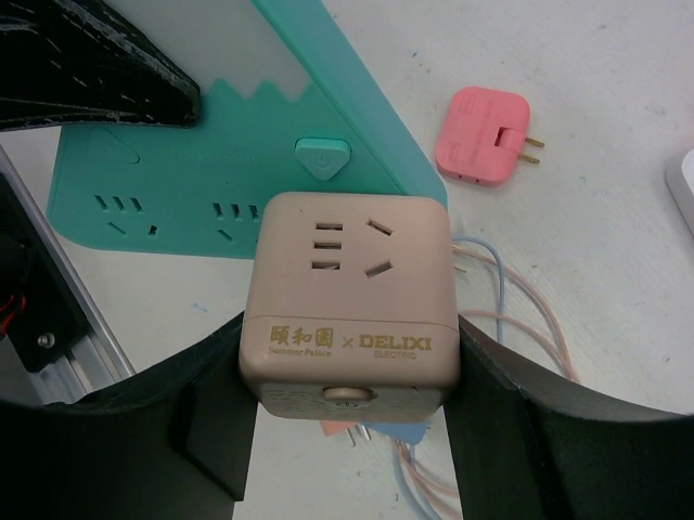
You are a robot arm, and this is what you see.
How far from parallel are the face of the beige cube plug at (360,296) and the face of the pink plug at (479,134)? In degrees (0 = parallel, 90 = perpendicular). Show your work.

Normal (right, down, forward): x=0.01, y=-0.51, z=-0.86
Other normal: x=-0.25, y=-0.08, z=-0.97
Result: 30 degrees.

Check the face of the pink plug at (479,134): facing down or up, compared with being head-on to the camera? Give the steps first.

Normal (right, down, forward): x=-0.25, y=-0.08, z=-0.97
Result: Up.

